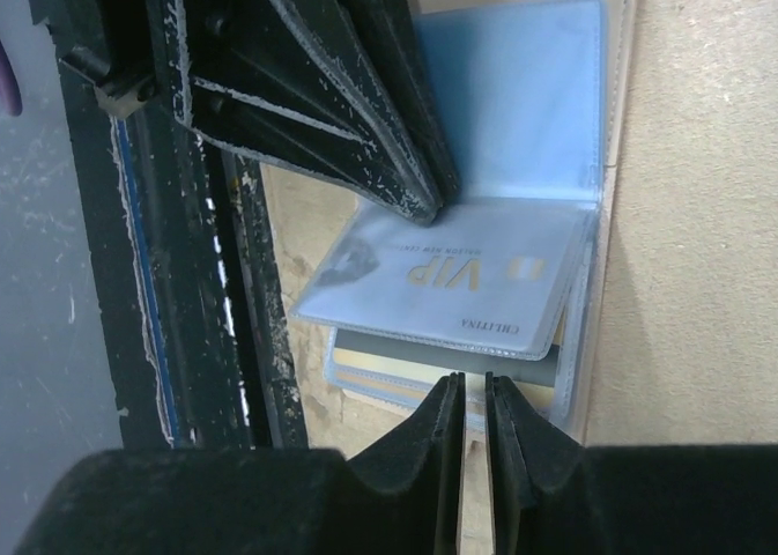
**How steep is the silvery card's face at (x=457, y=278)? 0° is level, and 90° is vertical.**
41°

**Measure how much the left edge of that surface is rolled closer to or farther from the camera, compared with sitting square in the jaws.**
Farther by 18°

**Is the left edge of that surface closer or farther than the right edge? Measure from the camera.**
Farther

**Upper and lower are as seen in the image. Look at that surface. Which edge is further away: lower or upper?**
Upper

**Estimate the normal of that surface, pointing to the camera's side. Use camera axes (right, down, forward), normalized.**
[-0.43, -0.59, -0.68]

